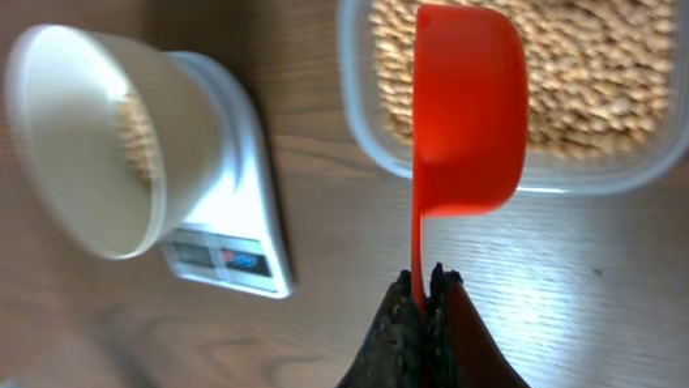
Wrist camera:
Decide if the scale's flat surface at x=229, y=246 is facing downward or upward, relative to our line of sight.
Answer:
downward
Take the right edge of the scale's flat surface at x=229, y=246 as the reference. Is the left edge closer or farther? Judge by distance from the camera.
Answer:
farther
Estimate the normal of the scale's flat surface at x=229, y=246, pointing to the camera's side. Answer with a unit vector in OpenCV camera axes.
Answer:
x=-0.54, y=0.42, z=-0.73
